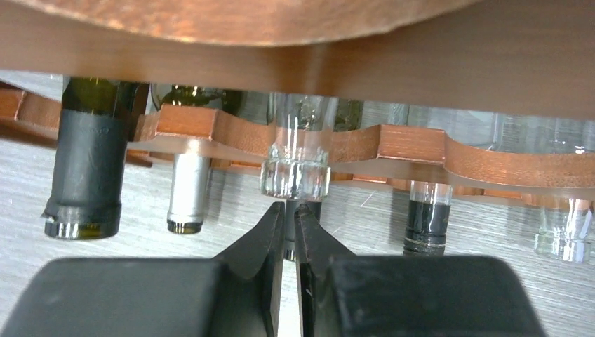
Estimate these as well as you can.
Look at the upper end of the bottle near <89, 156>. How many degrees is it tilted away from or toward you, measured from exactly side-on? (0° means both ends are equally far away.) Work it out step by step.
Ends: upper <97, 74>; lower <81, 239>
Axis, lower to upper (right, down, forward): x=0.08, y=-1.00, z=0.04
Result: away from me by 1 deg

